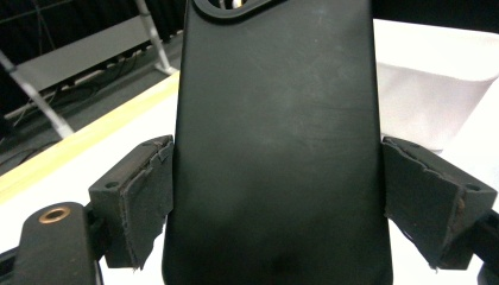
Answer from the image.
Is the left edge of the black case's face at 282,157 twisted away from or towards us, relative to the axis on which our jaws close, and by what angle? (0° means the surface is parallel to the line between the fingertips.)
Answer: 5 deg away from us
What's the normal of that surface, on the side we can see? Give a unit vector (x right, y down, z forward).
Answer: [-0.09, -0.17, -0.98]
